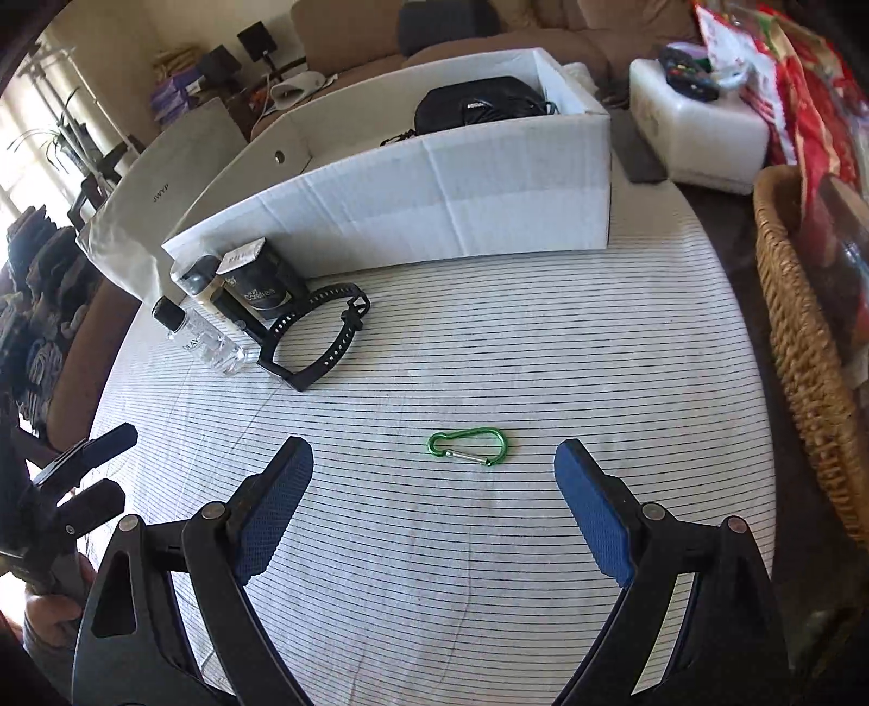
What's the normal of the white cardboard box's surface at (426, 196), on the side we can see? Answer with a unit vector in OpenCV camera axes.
x=-0.11, y=0.88, z=-0.46
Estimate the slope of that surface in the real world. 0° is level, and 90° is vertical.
90°
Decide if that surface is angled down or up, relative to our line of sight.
Down
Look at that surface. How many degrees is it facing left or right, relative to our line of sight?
Left by 9°
